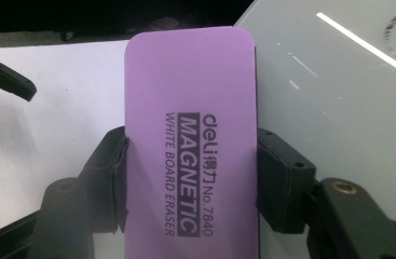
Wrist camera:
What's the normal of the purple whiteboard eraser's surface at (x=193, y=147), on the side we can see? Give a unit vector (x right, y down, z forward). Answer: x=-0.01, y=-0.01, z=-1.00
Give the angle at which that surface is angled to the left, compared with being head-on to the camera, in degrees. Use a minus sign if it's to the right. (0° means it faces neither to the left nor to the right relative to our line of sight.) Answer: 1
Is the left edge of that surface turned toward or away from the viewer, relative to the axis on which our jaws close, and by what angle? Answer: Away from the viewer by 8°
